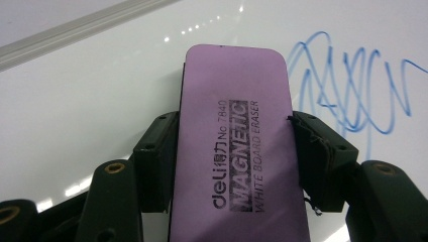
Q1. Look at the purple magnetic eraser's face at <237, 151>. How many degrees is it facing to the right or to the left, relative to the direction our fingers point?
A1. right by 4 deg

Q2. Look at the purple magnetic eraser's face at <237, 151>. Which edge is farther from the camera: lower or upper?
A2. upper

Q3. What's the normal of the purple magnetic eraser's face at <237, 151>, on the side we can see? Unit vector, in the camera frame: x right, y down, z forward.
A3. (0.06, -0.38, -0.92)

